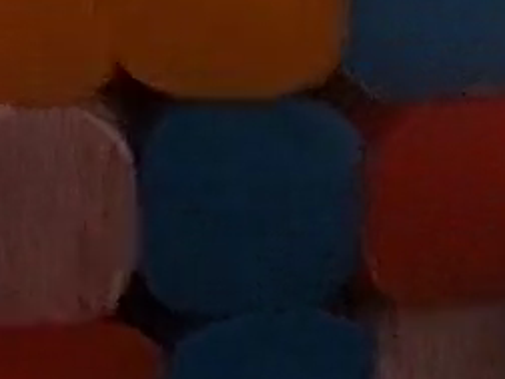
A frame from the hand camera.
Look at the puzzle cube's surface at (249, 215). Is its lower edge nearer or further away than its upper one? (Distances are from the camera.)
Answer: Further away
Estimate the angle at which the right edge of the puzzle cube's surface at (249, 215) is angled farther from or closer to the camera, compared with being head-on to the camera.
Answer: Farther by 12 deg
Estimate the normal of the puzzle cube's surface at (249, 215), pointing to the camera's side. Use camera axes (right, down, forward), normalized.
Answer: (0.20, 0.27, -0.94)
